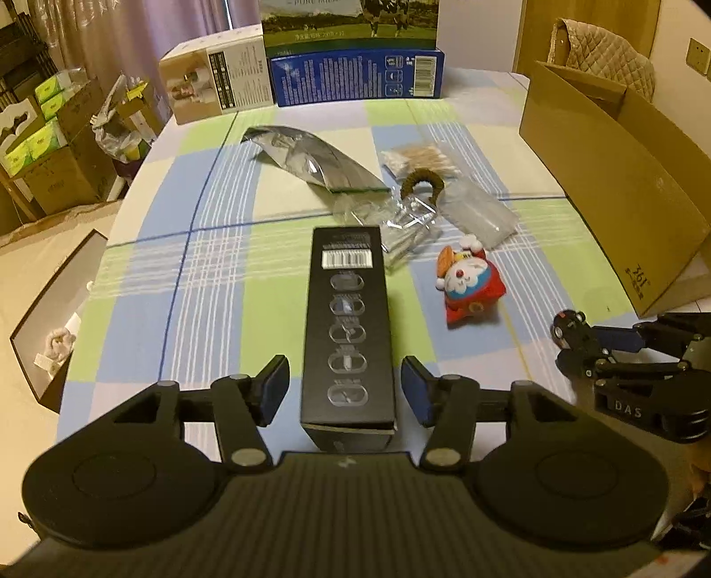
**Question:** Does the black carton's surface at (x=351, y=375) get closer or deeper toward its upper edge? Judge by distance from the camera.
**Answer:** Deeper.

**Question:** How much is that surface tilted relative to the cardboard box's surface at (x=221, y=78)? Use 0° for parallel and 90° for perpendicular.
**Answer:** 84°.

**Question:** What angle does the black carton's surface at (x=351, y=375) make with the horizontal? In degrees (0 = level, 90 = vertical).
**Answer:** 8°.

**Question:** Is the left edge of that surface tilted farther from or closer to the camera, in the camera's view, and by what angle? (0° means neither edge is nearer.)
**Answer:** Farther by 4°.

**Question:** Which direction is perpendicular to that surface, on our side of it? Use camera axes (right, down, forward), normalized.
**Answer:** x=-0.06, y=-0.65, z=-0.76

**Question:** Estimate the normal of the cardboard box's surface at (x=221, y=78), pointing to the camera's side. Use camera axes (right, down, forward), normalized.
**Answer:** x=0.17, y=0.81, z=-0.56

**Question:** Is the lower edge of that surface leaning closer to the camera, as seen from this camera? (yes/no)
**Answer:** No.

